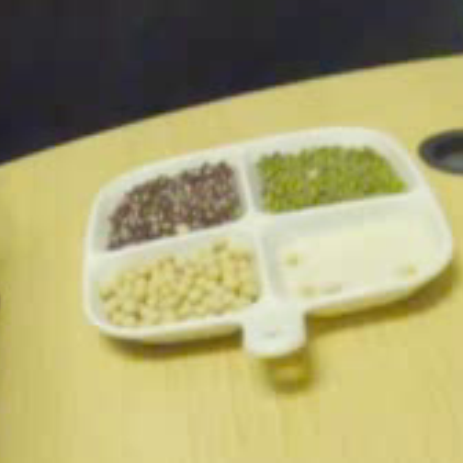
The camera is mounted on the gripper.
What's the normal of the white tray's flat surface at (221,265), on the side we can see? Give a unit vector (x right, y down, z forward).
[-0.26, -0.78, -0.57]
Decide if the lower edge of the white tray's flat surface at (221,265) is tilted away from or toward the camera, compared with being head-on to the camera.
Toward the camera
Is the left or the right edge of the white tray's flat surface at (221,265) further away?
The left edge
